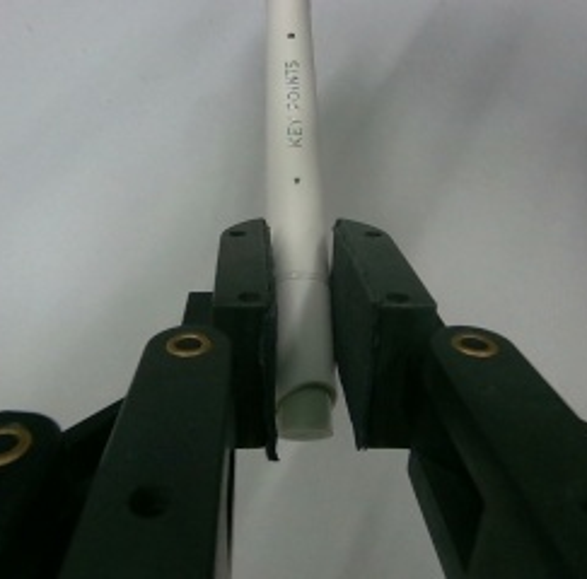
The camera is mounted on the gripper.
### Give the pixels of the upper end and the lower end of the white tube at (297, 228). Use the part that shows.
(280, 0) and (311, 438)

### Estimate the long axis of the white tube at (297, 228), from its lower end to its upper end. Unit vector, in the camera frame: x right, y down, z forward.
(-0.06, -0.92, 0.39)

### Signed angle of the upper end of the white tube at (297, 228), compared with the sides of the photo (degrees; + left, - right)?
4

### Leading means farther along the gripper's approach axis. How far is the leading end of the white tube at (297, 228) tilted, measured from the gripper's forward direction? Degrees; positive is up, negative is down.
49

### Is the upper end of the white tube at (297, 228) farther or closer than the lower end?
farther

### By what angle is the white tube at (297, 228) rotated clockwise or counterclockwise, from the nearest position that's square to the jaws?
counterclockwise by 3°

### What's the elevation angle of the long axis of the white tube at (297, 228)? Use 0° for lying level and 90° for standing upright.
4°

